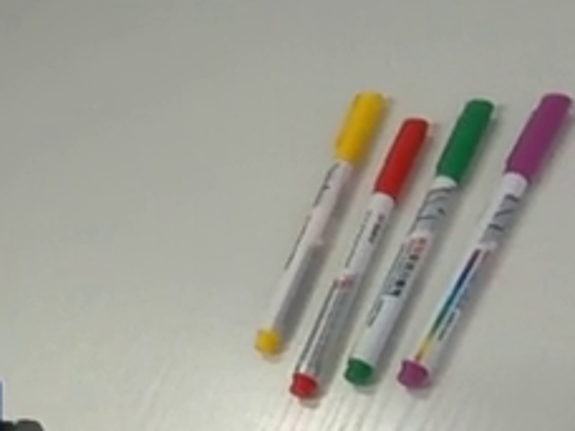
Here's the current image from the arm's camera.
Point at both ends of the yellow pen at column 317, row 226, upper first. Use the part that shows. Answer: column 373, row 92 and column 264, row 354
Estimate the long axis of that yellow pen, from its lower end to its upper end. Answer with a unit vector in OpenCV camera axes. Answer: [0.33, -0.82, 0.46]
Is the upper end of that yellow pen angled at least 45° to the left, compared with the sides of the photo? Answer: No
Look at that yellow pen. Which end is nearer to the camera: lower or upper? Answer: The lower end
